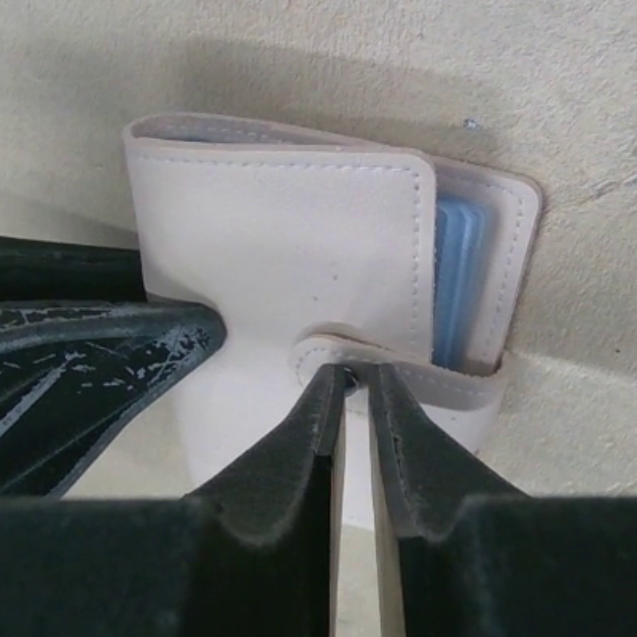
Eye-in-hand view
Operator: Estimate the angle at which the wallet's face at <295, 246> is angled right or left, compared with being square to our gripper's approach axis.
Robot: left by 12°
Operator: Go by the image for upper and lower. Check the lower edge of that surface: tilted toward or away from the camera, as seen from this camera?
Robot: away
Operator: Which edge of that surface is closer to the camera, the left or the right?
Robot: right
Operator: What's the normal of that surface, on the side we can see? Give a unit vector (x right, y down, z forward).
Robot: x=-0.26, y=0.54, z=-0.80
